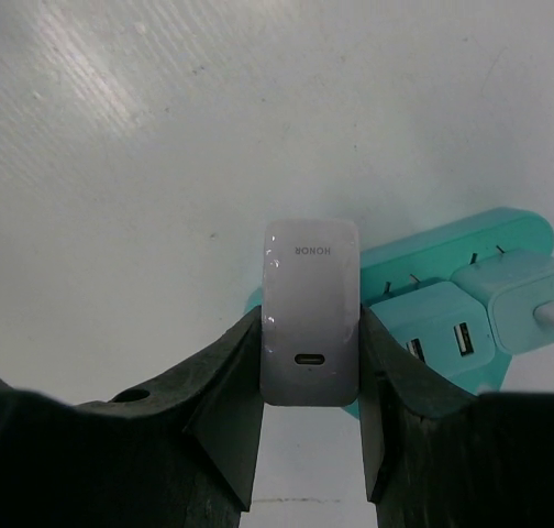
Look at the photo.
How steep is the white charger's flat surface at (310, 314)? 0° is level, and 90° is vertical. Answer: 29 degrees
